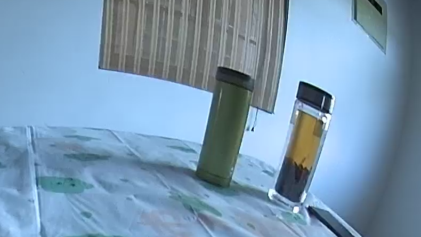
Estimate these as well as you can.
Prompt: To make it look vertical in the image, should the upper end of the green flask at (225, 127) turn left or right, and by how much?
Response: Turn it left by 13 degrees.

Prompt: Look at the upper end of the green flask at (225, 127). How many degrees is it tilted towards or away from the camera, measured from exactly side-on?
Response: Towards by 4 degrees.

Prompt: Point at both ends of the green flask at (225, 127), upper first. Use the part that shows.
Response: (237, 70) and (211, 184)

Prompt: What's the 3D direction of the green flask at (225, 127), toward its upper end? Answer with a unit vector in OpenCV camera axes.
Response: x=0.26, y=-0.96, z=-0.06

